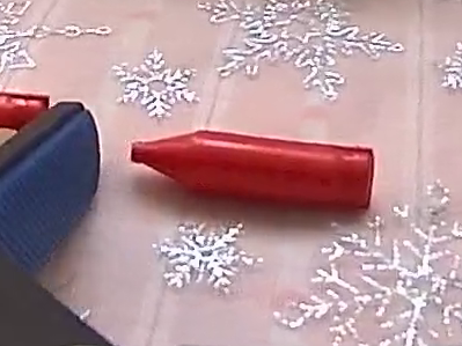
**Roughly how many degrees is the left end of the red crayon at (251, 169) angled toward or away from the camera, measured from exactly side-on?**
away from the camera by 1°

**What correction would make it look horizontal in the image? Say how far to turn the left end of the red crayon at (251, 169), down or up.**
turn it down by 7°

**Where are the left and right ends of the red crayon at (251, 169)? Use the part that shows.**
(130, 152) and (373, 182)

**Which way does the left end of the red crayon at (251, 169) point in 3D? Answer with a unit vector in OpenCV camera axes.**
(-0.99, -0.13, 0.03)

